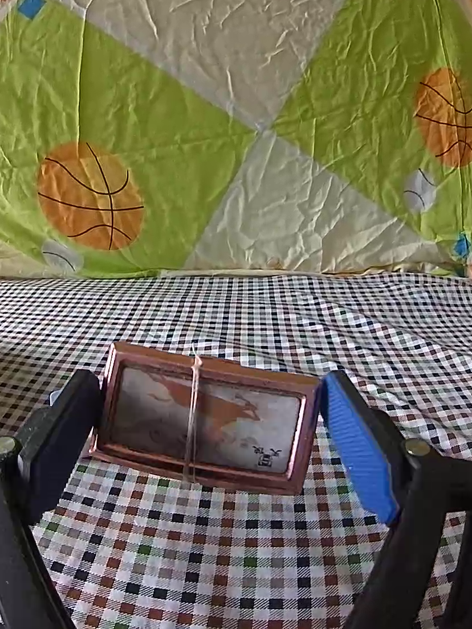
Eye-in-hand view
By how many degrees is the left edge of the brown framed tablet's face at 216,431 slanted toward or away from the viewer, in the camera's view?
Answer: 0°
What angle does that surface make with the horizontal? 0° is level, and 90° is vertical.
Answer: 51°
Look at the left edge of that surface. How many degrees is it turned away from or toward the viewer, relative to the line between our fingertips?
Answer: 1° away from the viewer
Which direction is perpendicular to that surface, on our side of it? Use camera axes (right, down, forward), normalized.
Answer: (0.06, -0.22, -0.97)
